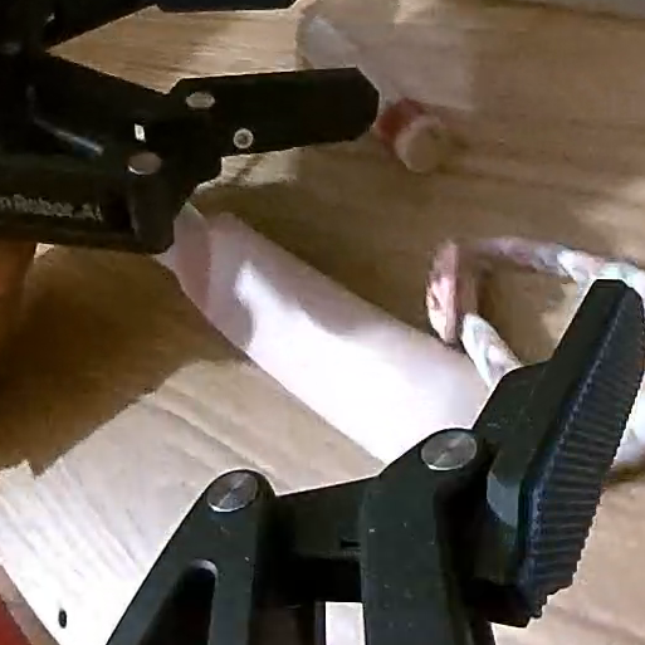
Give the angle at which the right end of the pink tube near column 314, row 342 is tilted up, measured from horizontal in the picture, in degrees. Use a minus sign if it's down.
-35
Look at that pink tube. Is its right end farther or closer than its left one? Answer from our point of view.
Closer.
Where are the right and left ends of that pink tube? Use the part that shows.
column 468, row 437 and column 171, row 232
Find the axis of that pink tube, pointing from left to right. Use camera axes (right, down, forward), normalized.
(0.63, 0.37, -0.68)
